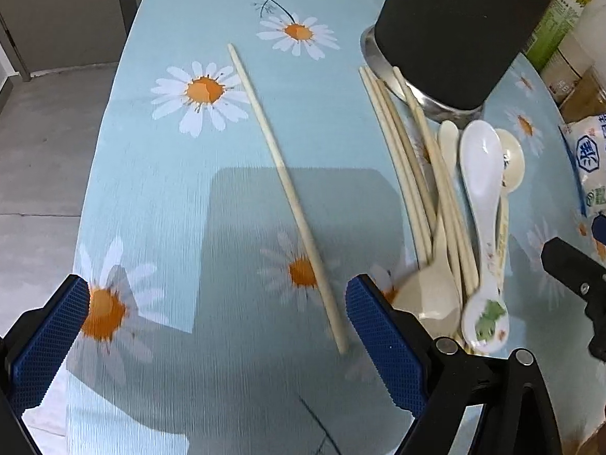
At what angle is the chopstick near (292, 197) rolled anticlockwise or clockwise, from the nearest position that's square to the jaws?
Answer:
19° anticlockwise.
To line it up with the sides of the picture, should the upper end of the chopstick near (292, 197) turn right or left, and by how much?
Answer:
Turn it 20° right.
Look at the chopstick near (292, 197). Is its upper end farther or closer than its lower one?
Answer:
Farther.
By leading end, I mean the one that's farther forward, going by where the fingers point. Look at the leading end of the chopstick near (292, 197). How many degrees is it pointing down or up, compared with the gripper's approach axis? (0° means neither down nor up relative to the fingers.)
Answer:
47° up.
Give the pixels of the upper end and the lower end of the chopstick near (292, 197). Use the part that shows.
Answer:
(229, 44) and (344, 353)
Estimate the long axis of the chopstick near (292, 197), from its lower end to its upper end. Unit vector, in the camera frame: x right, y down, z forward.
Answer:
[-0.33, -0.91, 0.26]
